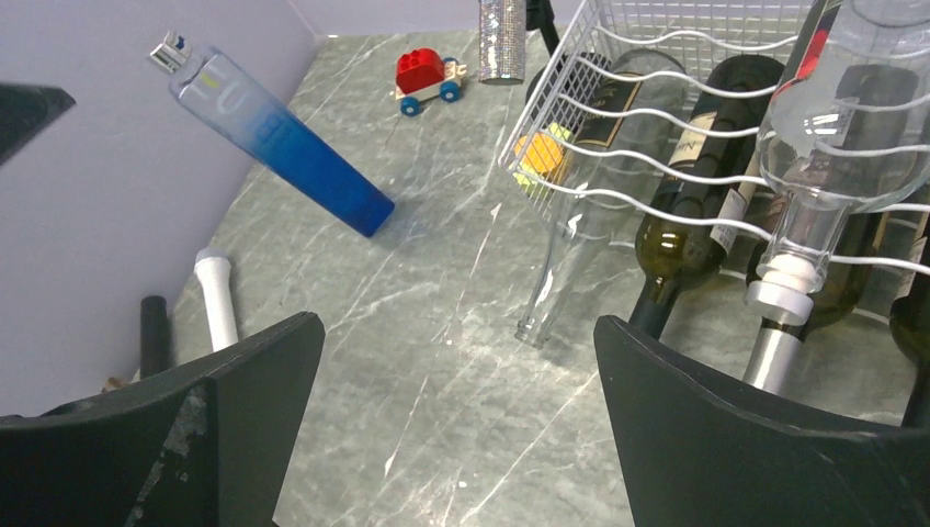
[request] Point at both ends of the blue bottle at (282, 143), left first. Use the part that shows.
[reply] (158, 44) and (382, 224)
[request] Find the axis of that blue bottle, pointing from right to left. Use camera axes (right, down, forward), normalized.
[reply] (-0.45, -0.40, -0.80)
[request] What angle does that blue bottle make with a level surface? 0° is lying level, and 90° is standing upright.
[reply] 89°
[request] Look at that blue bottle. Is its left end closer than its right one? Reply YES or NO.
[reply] YES
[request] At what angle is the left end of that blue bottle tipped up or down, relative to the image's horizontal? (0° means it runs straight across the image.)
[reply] Up by 39°
